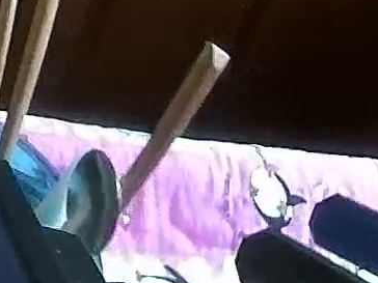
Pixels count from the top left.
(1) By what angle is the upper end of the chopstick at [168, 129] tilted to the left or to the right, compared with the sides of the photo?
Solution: 33° to the right
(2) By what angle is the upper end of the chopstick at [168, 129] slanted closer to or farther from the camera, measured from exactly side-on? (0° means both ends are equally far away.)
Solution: 4° closer to the camera
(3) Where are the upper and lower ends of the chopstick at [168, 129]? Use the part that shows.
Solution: [219, 47] and [113, 209]
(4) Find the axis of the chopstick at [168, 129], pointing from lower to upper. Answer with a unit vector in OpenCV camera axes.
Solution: [0.56, -0.82, -0.07]
